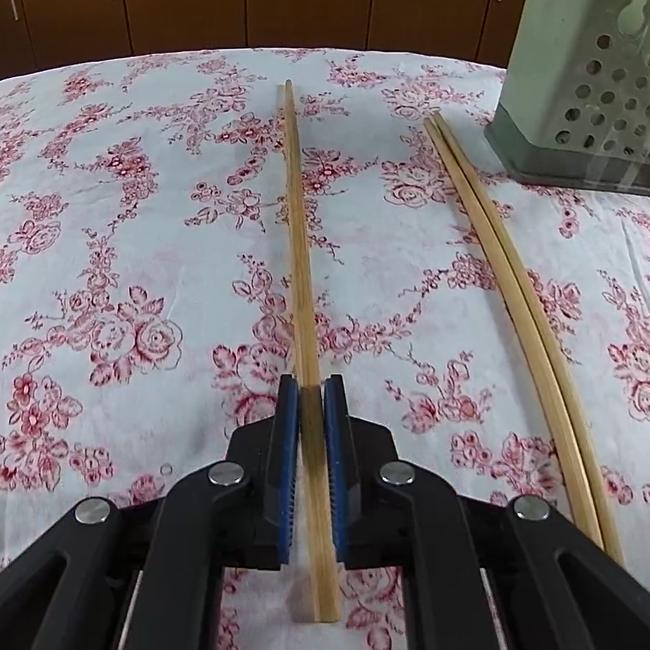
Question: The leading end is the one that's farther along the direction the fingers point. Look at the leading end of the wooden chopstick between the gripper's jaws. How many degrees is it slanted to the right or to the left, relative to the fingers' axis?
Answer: Left by 5°.

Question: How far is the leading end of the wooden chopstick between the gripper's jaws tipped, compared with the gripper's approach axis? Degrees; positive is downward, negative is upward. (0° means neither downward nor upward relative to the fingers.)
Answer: -35

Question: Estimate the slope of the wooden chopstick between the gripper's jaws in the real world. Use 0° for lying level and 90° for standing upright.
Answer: 1°.

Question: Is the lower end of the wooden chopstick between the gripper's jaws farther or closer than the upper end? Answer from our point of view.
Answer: Closer.

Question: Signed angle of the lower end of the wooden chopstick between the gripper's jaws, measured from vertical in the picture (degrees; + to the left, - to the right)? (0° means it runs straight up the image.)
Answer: -4

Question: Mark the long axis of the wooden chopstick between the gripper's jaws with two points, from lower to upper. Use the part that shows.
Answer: (327, 622) and (287, 80)

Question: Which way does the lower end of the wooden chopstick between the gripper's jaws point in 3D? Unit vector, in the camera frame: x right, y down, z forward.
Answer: x=0.09, y=0.83, z=-0.55

